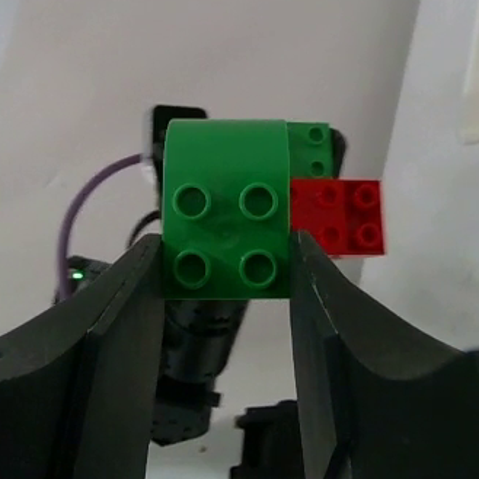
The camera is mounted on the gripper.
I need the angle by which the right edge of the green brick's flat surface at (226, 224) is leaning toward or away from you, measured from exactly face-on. 2 deg toward
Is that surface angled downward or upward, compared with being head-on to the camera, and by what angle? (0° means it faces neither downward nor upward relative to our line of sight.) 3 deg up
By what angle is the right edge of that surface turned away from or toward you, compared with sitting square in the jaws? 0 deg
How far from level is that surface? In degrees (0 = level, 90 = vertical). 83 deg
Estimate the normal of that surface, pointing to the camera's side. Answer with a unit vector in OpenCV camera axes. x=-0.02, y=-0.03, z=-1.00
